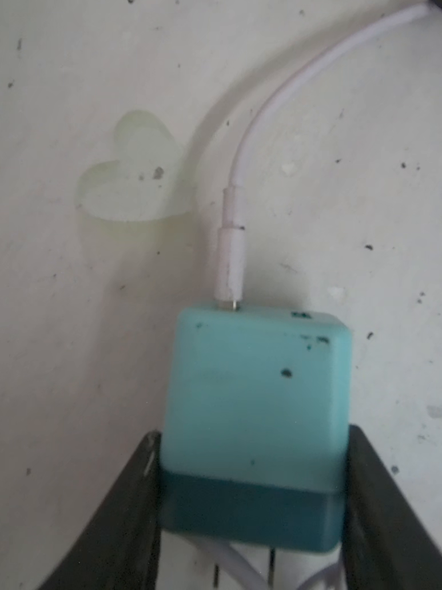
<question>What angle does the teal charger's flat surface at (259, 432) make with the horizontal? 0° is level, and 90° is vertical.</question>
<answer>6 deg</answer>
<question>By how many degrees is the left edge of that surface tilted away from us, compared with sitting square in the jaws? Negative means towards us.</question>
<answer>4</answer>
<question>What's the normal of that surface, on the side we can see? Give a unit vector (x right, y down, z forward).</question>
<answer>[-0.13, 0.00, -0.99]</answer>
